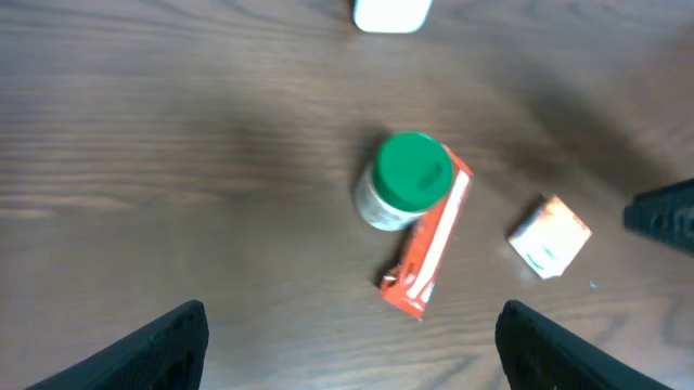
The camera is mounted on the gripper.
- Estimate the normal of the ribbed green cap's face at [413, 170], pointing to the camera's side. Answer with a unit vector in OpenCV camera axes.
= x=0.22, y=-0.32, z=-0.92
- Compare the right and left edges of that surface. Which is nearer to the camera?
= left
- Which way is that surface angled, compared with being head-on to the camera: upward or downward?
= up
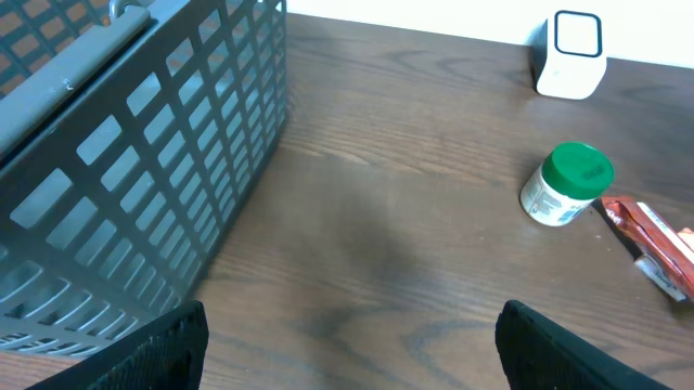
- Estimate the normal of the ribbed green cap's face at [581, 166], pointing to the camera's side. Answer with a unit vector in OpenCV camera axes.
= x=0.01, y=-0.54, z=-0.84
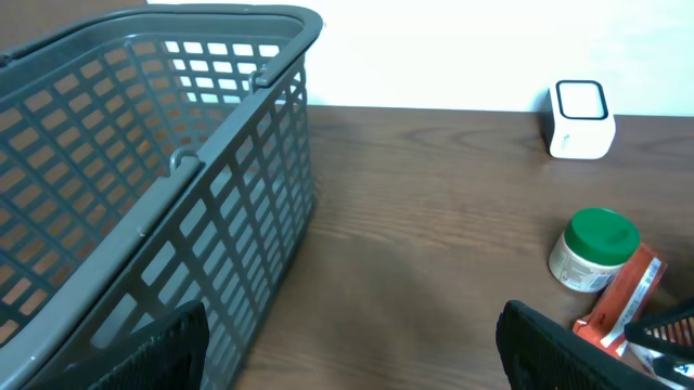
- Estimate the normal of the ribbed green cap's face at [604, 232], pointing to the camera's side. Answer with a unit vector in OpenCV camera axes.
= x=-0.10, y=-0.68, z=-0.73
